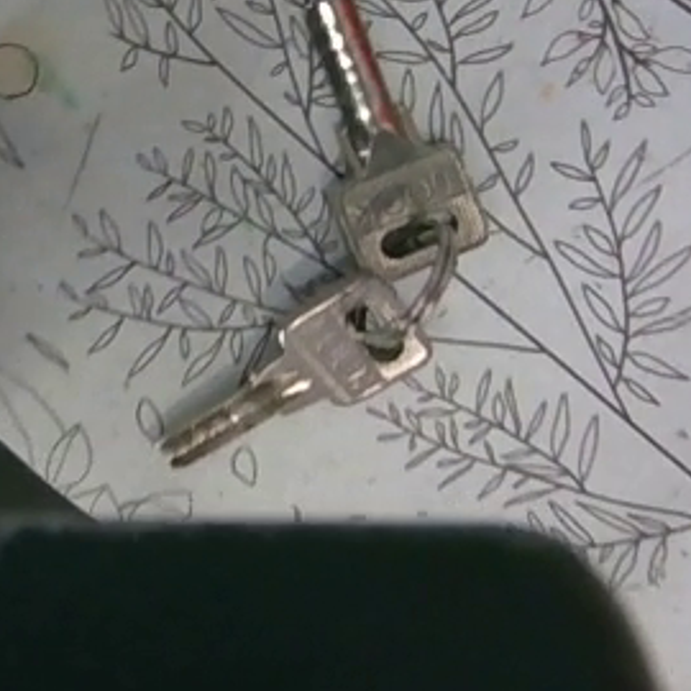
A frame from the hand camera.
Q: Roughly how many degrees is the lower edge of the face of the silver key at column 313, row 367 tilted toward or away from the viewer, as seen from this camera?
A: 36° away from the viewer
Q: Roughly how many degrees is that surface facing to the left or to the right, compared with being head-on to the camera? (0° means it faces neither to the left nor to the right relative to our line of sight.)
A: 15° to the right
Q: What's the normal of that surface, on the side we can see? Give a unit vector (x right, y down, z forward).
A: [0.24, 0.56, -0.79]
